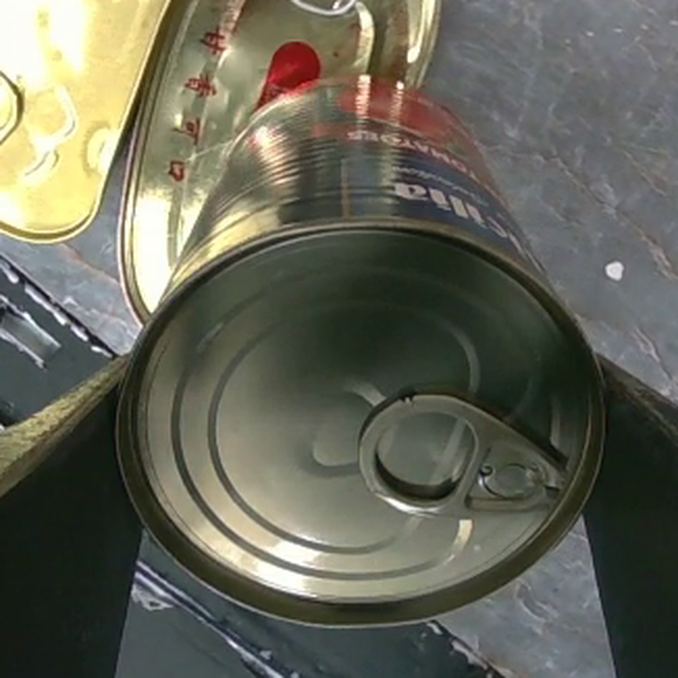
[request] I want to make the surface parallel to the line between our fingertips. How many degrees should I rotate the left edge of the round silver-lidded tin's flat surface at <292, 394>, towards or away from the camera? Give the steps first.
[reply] Normal (right, down, forward): (0.02, 0.42, -0.91)
Line between the fingertips: (1.00, 0.00, -0.04)
Result: turn it away from the camera by 3 degrees
